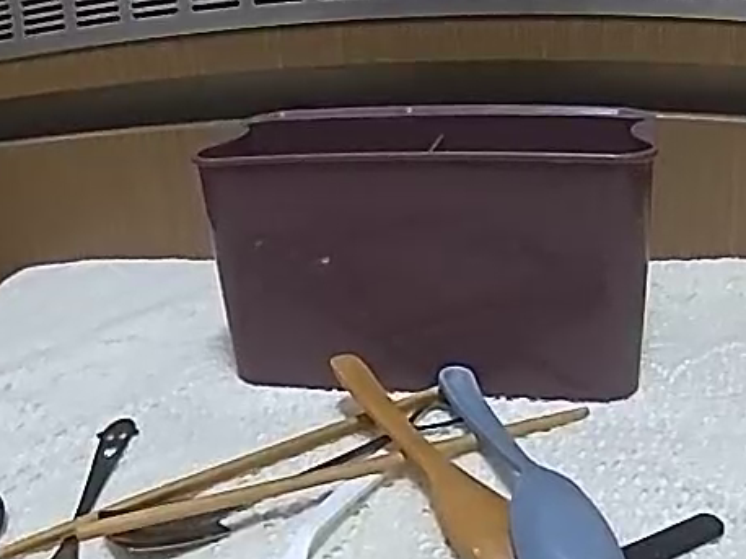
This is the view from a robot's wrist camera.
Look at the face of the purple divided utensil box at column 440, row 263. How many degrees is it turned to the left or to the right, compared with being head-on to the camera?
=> left by 11°
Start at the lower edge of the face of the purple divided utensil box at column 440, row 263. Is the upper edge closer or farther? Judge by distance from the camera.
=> closer
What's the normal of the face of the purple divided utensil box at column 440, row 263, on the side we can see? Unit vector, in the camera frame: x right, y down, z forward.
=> x=-0.24, y=0.38, z=-0.89
